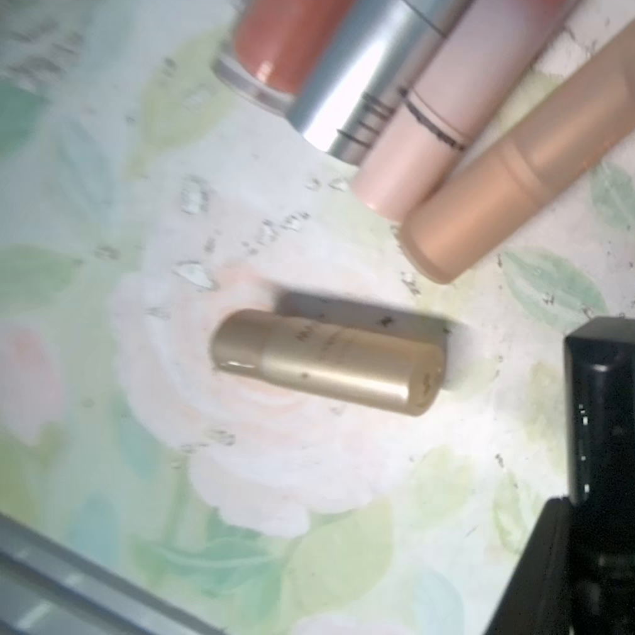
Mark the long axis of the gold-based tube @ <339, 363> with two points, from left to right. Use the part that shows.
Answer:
<213, 335> and <441, 385>
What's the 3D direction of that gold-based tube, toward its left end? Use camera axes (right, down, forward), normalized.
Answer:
[-0.77, -0.21, 0.60]
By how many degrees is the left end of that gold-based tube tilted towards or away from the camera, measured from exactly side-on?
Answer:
35° away
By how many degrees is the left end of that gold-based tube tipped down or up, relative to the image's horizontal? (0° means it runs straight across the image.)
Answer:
12° up
